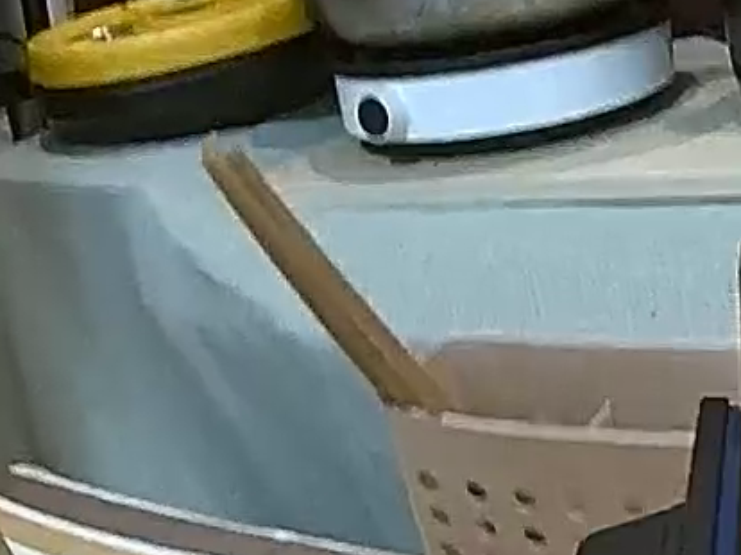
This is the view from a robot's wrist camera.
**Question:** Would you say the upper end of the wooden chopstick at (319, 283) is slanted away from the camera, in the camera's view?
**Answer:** No

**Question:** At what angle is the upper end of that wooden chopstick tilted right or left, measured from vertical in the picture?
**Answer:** 39° left

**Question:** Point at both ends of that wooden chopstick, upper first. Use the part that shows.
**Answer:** (210, 143) and (435, 419)

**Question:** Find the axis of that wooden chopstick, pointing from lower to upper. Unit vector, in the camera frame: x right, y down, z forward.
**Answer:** (-0.59, -0.72, -0.37)

